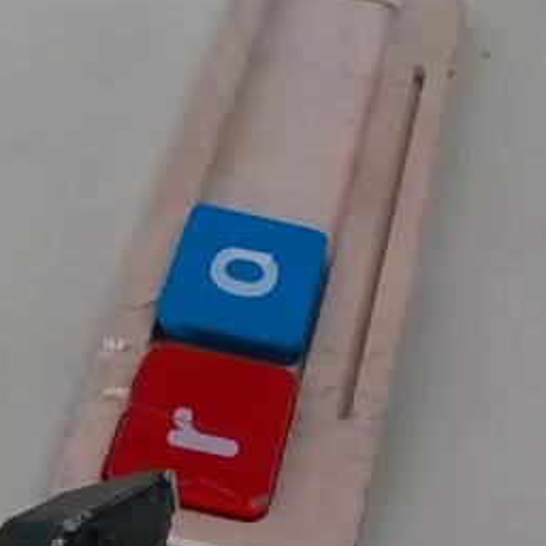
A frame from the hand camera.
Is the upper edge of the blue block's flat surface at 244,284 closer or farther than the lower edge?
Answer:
Farther.
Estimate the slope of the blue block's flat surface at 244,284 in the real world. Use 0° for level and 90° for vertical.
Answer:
1°.
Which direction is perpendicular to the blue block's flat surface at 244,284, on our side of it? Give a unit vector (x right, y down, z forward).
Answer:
(0.04, -0.59, -0.81)
